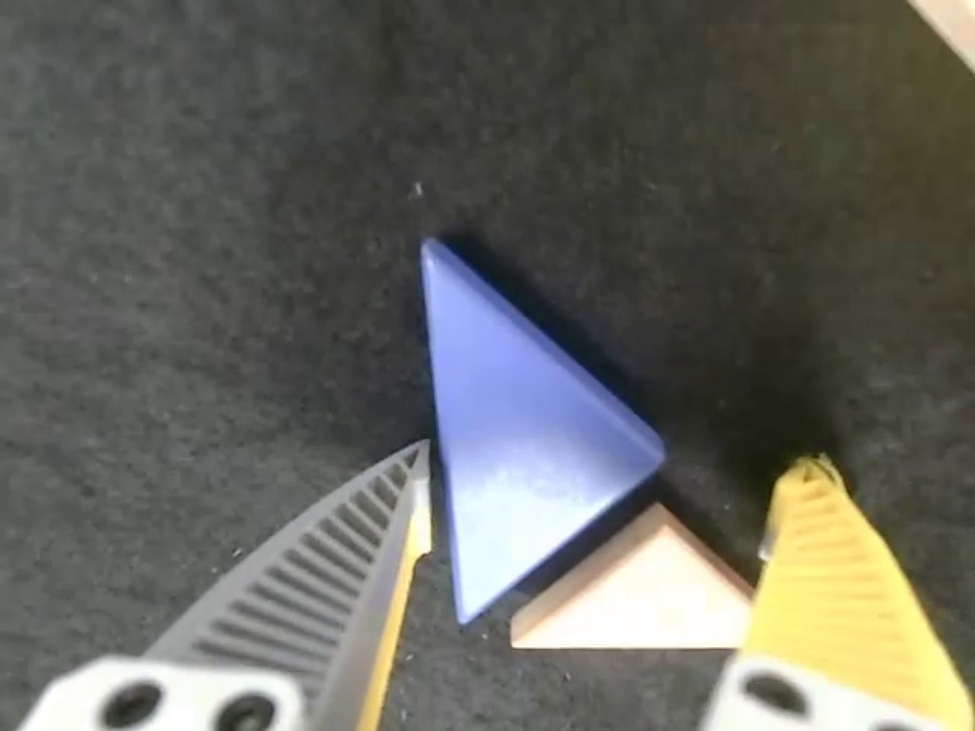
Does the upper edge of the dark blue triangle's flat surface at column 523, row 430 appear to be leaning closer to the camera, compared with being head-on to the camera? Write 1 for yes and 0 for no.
1
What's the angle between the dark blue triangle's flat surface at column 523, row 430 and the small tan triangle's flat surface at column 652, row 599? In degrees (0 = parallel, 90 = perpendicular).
4°.
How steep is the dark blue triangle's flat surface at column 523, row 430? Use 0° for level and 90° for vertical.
2°.
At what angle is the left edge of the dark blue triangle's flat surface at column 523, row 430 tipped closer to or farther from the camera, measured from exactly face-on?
0°.
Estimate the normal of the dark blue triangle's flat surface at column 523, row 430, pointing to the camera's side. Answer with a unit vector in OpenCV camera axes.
(-0.05, 0.36, -0.93)
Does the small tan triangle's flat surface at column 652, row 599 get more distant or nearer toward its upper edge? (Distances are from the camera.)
Nearer.
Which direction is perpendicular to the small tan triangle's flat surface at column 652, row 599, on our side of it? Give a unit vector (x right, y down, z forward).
(-0.01, 0.42, -0.91)
